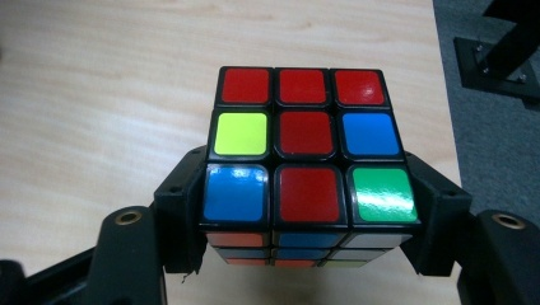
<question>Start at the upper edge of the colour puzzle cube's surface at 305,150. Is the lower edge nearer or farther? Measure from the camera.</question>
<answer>Nearer</answer>
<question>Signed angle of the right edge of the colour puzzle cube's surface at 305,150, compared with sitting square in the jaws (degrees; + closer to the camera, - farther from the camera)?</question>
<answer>1</answer>
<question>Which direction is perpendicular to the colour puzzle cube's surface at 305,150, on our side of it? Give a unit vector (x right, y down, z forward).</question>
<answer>(-0.01, -0.47, -0.88)</answer>
